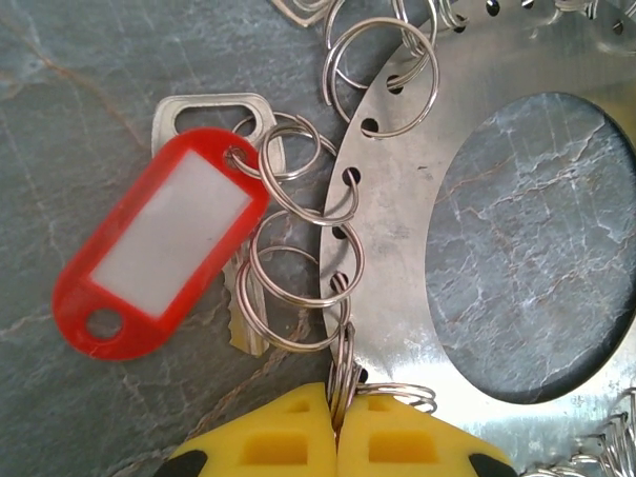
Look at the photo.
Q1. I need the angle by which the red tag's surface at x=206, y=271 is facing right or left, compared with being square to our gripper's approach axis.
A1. 21 deg right.

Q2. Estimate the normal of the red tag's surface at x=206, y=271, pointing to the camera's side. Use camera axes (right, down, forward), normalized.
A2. x=0.30, y=0.07, z=-0.95

